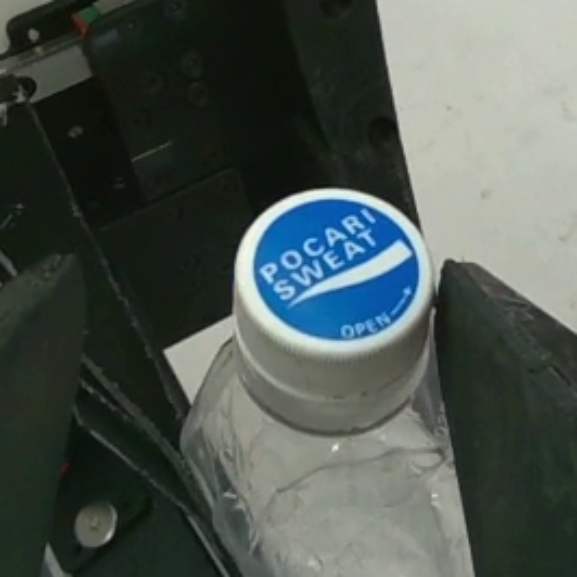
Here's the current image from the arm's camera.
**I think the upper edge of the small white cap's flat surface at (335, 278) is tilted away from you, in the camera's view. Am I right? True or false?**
true

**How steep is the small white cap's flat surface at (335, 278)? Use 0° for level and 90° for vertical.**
22 deg

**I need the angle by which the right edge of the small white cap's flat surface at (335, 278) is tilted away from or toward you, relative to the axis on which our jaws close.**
2 deg toward me

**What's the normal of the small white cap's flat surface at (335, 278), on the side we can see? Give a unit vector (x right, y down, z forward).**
x=-0.02, y=-0.48, z=-0.88

